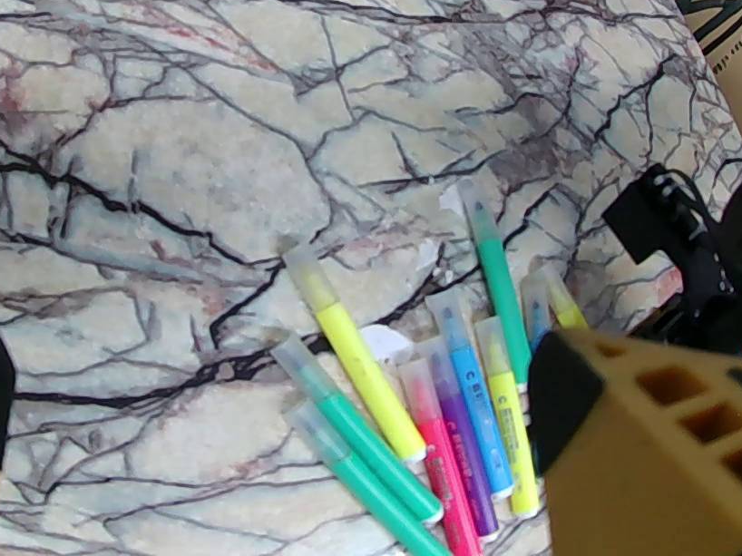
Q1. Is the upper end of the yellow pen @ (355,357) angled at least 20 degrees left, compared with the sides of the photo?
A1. yes

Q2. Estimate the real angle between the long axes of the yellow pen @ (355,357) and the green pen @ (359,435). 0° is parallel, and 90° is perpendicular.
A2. 11 degrees

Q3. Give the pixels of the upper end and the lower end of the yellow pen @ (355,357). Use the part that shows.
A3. (291,247) and (418,461)

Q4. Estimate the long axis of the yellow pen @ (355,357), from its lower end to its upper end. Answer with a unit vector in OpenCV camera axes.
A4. (-0.51, -0.86, 0.06)

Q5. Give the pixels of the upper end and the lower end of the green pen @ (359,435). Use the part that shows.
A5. (282,342) and (438,521)

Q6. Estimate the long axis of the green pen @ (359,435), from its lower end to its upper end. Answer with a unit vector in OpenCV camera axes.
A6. (-0.62, -0.78, -0.07)

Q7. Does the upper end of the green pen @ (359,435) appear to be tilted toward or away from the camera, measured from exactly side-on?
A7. toward

